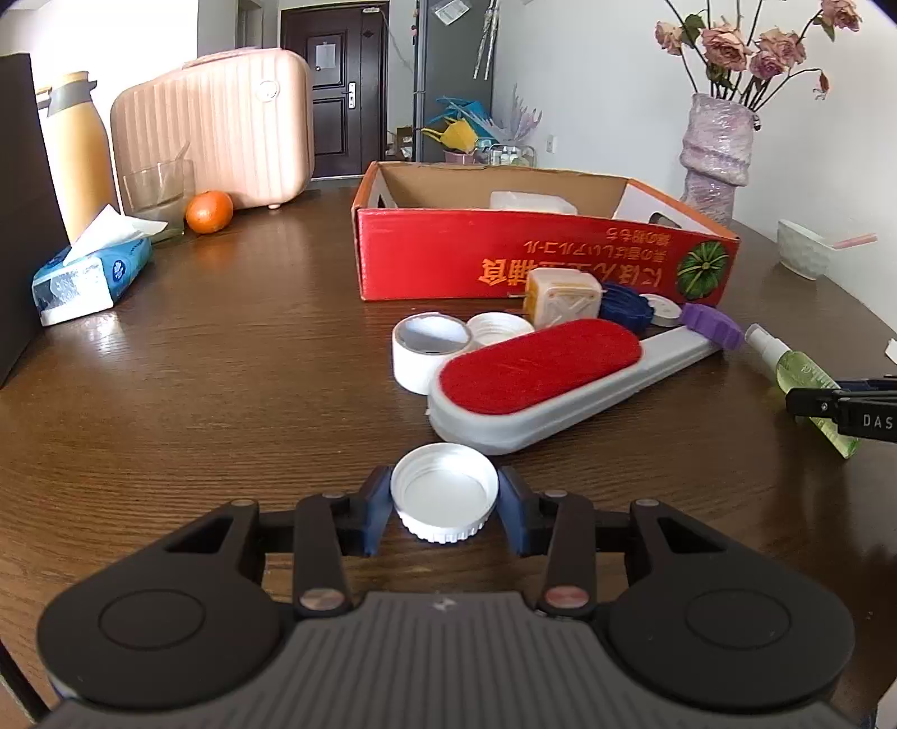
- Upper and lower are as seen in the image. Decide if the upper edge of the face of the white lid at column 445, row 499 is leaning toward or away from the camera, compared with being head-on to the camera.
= Away.
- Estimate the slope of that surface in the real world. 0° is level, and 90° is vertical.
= 5°.
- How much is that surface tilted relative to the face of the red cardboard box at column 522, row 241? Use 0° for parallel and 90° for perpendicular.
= 87°.
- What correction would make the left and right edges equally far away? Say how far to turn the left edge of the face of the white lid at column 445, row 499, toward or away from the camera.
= Turn it away from the camera by 2°.
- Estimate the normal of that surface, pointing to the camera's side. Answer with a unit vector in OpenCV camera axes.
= x=0.04, y=-0.75, z=-0.66
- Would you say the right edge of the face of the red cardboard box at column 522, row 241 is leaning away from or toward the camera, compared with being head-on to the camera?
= Away.
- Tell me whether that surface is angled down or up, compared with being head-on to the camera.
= Down.
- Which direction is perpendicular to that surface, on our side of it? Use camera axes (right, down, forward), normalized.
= x=0.10, y=0.62, z=-0.78
